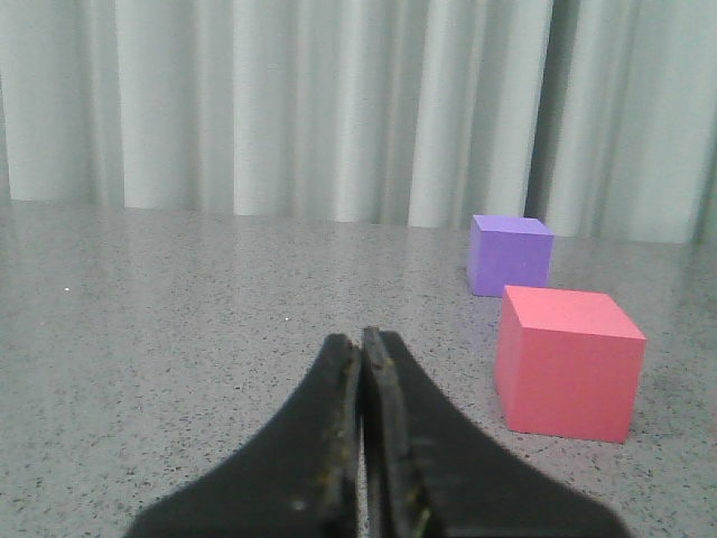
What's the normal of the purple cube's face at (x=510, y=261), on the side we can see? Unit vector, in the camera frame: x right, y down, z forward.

(-0.06, 0.35, -0.93)

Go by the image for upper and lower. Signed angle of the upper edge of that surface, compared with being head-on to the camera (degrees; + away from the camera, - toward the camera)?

-20

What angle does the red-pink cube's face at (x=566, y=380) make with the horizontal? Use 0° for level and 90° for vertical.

90°

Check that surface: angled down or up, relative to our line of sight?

down

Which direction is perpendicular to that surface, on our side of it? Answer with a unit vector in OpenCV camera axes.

(-0.14, 0.32, -0.94)

